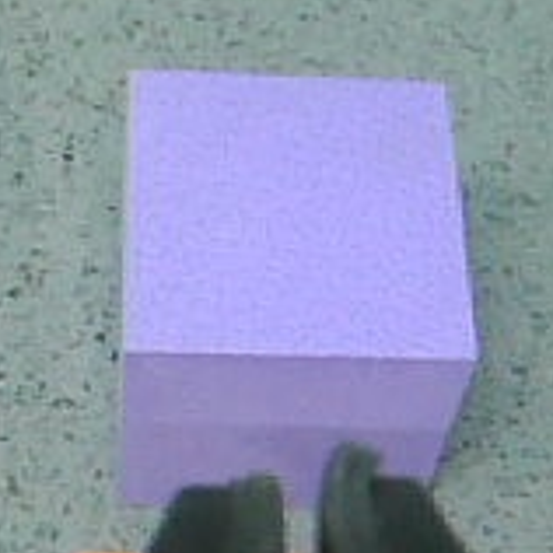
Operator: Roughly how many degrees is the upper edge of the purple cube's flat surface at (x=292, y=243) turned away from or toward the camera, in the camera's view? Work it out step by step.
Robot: Normal (right, down, forward): (0.09, -0.53, -0.84)
Result: away from the camera by 34 degrees
